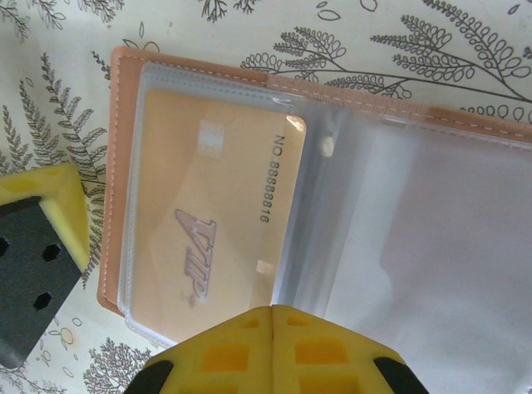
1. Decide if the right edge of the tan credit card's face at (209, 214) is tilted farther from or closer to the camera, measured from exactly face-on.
Closer.
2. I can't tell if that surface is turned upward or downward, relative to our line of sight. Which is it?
Down.
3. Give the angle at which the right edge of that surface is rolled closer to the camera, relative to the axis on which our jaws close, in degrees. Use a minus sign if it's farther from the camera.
23
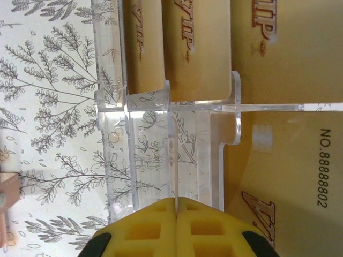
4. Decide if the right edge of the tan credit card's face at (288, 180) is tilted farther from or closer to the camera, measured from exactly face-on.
Closer.
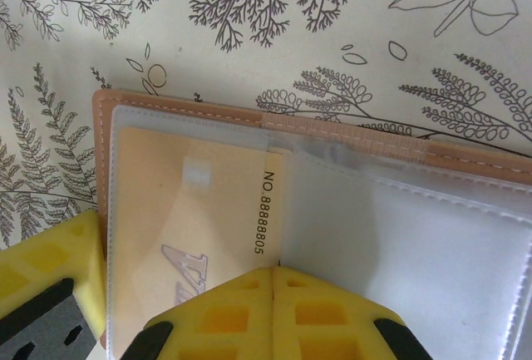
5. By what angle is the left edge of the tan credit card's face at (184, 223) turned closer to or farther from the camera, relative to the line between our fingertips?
16° farther.
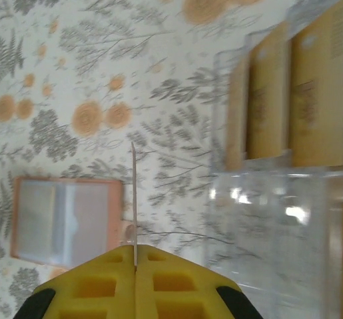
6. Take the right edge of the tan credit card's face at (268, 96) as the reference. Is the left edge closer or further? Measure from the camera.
Further.
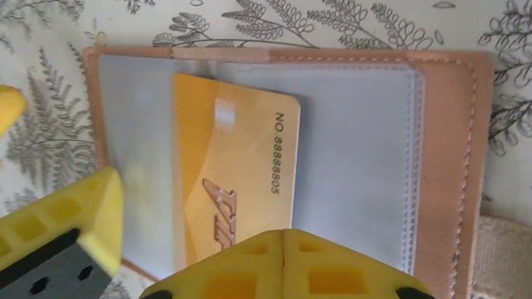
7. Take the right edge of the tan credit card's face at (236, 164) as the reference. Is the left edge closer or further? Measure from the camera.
Further.
